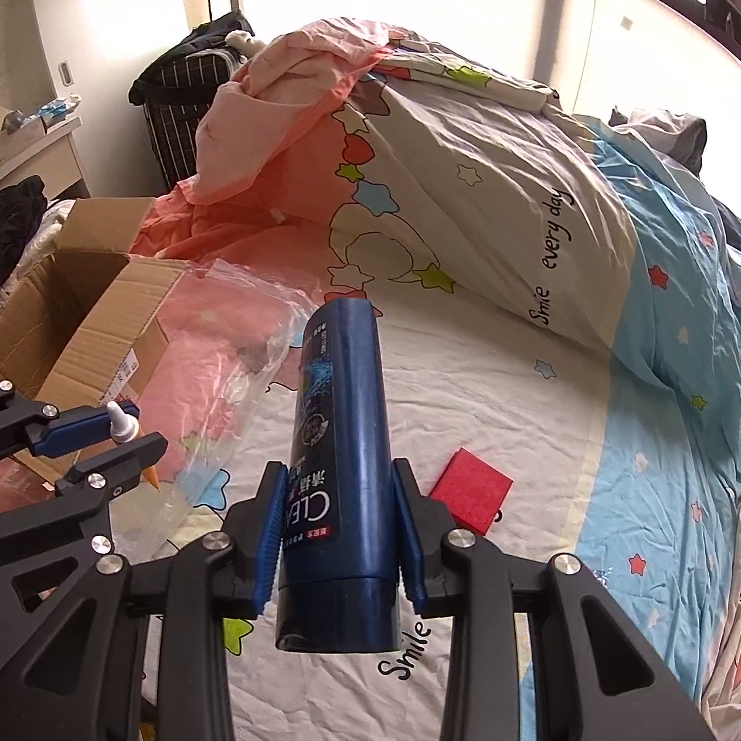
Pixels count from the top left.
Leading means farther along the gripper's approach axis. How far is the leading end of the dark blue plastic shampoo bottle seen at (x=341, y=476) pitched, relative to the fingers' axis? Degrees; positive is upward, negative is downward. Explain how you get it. Ends: upper (x=340, y=298); lower (x=340, y=653)
Axis, lower to upper (right, down, forward): (-0.06, -0.73, 0.69)
Fingers: (-0.10, -0.23, 0.97)
Result: 33
